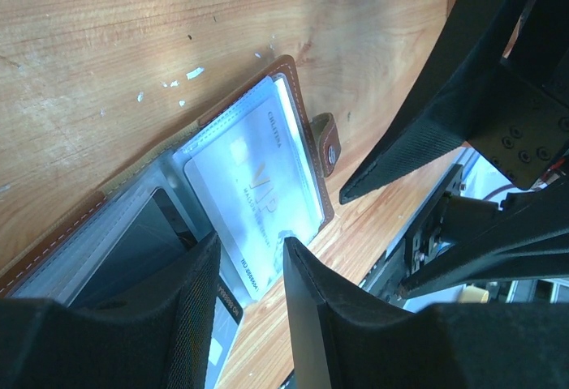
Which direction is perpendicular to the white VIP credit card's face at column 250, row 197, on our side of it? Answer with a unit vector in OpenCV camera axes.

x=0.77, y=0.22, z=-0.60

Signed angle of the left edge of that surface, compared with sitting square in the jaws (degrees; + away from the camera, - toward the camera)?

-45

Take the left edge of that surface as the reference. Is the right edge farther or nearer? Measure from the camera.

farther

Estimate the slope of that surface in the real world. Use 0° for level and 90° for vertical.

3 deg

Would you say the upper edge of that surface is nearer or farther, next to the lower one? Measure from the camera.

nearer

